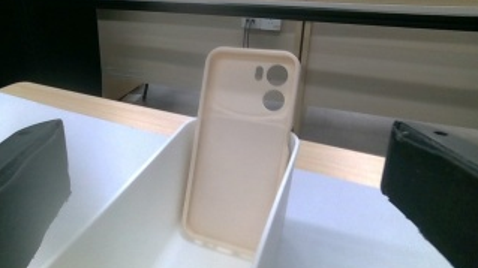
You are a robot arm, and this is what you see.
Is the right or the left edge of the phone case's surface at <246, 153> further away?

The left edge.

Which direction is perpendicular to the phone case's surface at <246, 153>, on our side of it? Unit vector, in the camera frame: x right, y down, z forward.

(-0.18, 0.04, -0.98)

